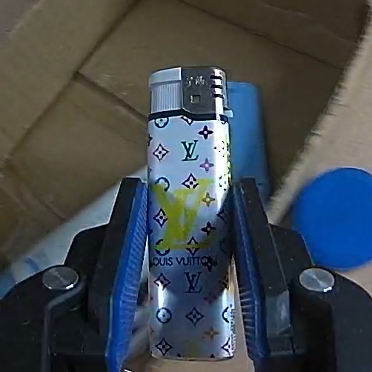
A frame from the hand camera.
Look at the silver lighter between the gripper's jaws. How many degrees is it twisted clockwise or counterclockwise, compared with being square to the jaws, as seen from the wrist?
0°

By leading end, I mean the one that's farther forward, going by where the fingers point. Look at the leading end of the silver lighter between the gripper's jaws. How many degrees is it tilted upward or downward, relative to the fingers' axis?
58° up

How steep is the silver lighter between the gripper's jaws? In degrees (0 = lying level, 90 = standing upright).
16°

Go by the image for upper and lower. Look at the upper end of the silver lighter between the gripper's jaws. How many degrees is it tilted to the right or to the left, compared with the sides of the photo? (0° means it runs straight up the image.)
0°

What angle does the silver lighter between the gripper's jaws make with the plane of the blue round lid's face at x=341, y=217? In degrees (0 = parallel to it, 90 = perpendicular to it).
14°

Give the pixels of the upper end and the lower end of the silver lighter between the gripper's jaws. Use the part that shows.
x=189, y=67 and x=189, y=360

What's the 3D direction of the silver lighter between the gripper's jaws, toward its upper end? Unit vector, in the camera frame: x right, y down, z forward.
x=0.00, y=-1.00, z=0.05

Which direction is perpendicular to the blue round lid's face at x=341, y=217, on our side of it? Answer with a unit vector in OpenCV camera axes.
x=-0.19, y=-0.28, z=-0.94

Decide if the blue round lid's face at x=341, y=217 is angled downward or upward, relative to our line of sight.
up

